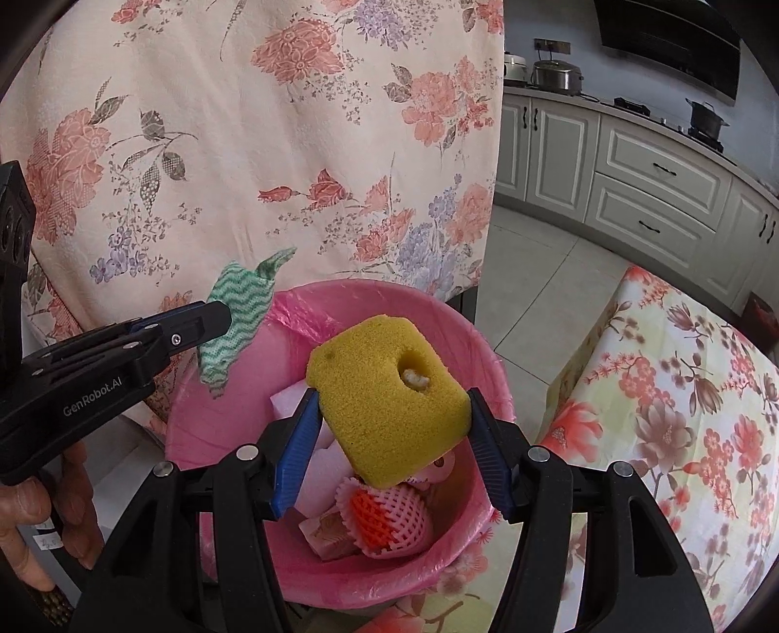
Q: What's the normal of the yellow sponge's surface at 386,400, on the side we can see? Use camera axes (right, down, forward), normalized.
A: [-0.09, -0.62, -0.78]
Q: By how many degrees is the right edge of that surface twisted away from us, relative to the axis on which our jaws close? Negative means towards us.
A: -5
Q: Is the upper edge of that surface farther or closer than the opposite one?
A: farther
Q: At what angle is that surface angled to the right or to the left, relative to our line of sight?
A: 6° left
